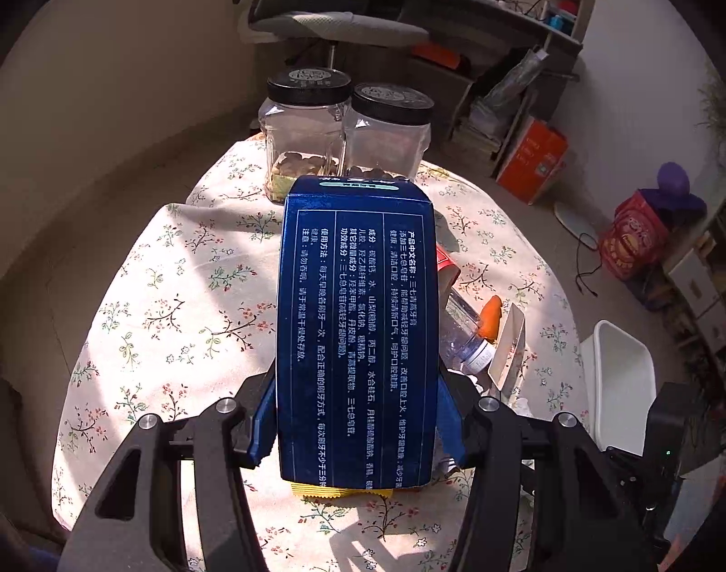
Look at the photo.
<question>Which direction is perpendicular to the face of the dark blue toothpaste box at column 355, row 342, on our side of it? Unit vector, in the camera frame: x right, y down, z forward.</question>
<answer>[0.09, -0.14, -0.99]</answer>
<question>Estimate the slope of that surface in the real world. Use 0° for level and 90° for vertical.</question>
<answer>25°</answer>
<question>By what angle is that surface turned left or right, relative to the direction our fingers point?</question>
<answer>4° right</answer>
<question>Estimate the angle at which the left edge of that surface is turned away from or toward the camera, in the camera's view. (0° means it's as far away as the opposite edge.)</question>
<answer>4° toward the camera</answer>
